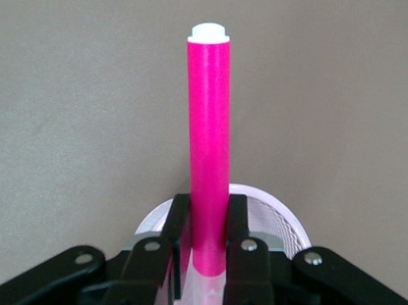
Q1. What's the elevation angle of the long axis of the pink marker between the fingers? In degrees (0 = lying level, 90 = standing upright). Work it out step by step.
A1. Ends: lower (209, 276); upper (209, 23)
Axis, upper to lower (right, down, forward): x=0.01, y=0.89, z=0.45
Up: x=0.24, y=-0.13, z=-0.96
Result: 33°

